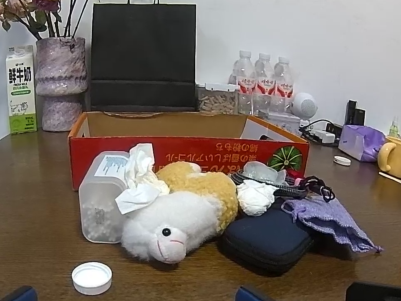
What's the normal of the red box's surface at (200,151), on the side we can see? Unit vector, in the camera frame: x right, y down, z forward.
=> [0.25, 0.32, -0.91]
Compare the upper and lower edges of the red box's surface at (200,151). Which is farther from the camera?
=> the lower edge
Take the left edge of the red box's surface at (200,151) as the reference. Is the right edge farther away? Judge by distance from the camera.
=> yes
